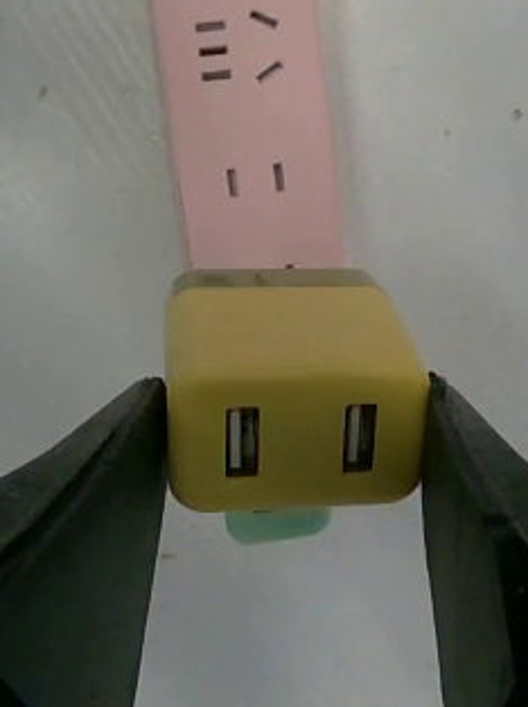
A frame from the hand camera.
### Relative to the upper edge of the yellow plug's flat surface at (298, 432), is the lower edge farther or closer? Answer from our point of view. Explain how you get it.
Normal (right, down, forward): (0.09, 0.40, -0.91)
Result: farther

